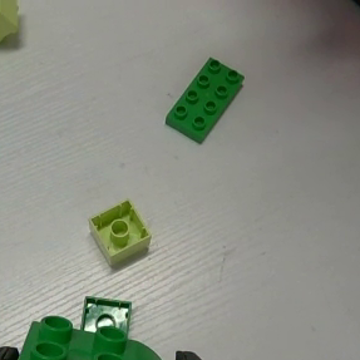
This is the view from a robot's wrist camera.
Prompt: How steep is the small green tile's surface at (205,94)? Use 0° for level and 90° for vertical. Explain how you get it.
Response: Normal (right, down, forward): [0.16, -0.43, -0.89]
Up: [0.13, -0.46, -0.88]
Result: 3 deg

